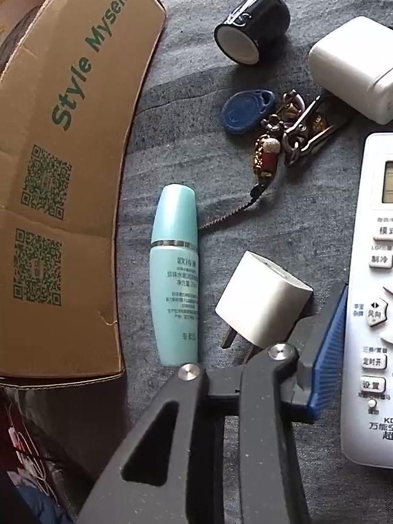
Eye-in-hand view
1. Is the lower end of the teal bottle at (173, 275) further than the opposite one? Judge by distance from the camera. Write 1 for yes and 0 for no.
0
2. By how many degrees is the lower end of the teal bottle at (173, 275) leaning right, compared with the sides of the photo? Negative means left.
2
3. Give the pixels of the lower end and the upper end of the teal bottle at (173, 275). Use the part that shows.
(182, 367) and (177, 183)
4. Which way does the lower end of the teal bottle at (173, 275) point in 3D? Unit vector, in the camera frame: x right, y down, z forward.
(0.00, 0.98, -0.21)
